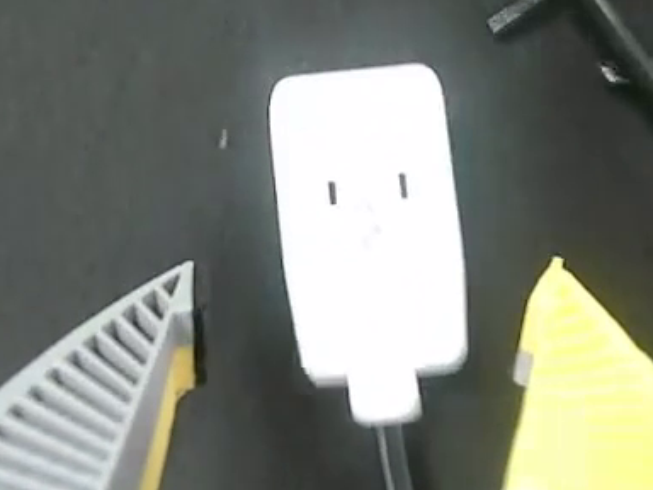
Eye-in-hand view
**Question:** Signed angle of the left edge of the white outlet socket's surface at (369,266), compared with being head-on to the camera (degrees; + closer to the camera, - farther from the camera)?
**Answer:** 7

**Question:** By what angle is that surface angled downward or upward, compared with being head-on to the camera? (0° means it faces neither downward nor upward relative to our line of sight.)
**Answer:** down by 2 deg

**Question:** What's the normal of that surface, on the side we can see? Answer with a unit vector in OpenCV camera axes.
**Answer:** [0.08, 0.01, -1.00]

